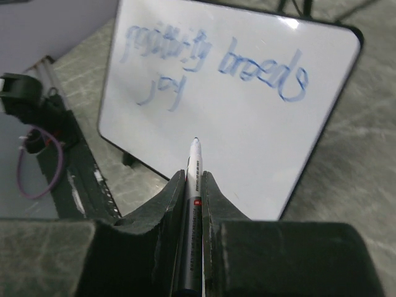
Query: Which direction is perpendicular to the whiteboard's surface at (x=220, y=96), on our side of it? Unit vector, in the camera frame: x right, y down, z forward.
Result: [-0.54, 0.12, -0.83]
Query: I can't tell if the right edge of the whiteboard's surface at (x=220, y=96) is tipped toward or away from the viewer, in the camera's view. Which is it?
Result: toward the viewer
